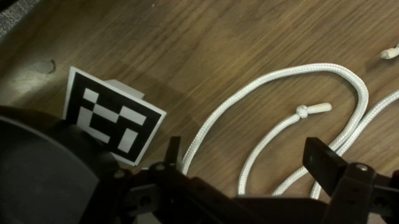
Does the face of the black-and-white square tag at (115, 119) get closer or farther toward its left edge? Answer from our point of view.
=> farther
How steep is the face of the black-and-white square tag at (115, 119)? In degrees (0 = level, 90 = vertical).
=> 23 degrees
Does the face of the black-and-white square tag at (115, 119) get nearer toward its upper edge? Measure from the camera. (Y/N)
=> Y
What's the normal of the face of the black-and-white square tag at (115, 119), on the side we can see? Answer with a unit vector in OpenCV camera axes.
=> [-0.10, 0.56, -0.82]
